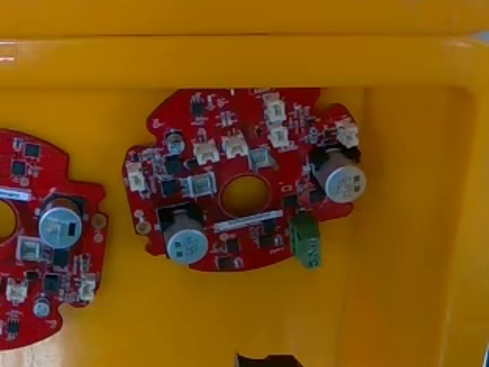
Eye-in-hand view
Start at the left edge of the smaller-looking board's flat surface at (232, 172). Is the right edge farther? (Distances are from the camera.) Yes.
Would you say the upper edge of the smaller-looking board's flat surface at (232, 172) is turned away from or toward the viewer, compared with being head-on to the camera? Toward the viewer.
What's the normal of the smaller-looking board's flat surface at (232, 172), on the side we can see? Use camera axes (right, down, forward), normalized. x=0.25, y=0.52, z=-0.82
